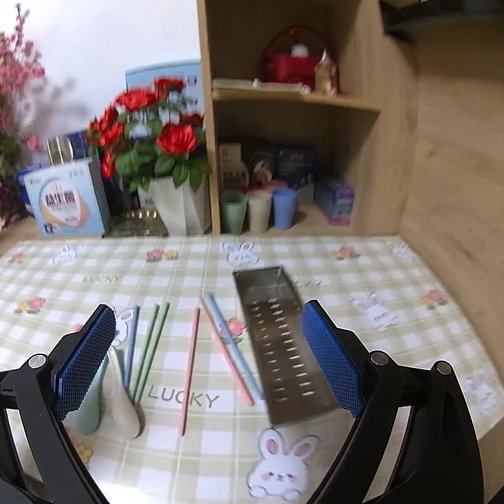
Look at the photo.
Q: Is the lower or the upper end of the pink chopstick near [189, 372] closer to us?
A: the lower end
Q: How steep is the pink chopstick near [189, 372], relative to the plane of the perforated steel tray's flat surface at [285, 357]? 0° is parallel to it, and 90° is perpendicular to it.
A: 0 degrees
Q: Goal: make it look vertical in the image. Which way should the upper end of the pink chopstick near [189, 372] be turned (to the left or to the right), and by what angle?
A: turn it 7 degrees to the left
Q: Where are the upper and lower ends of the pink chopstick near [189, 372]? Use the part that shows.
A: [197, 307] and [181, 436]
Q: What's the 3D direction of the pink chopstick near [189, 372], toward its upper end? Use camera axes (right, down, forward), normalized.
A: [-0.09, -0.54, 0.84]
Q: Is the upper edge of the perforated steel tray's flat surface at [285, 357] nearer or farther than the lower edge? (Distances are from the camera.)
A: farther
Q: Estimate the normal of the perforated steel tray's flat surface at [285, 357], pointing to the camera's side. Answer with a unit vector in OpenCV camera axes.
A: [0.03, -0.84, -0.54]
